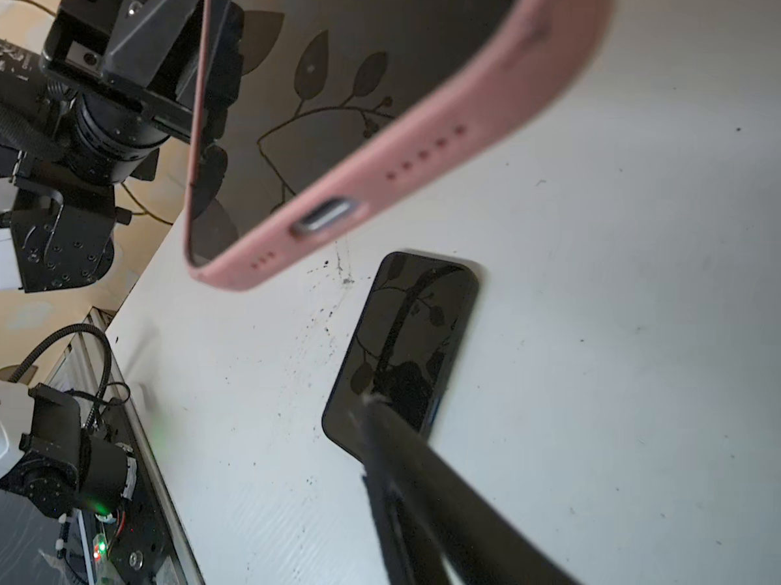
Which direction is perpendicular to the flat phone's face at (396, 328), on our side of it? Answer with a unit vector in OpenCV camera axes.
x=-0.41, y=-0.35, z=-0.84
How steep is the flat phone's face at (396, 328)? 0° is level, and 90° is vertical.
4°
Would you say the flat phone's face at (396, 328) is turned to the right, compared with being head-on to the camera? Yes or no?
no
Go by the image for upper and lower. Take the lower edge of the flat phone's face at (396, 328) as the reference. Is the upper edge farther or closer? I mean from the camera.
farther
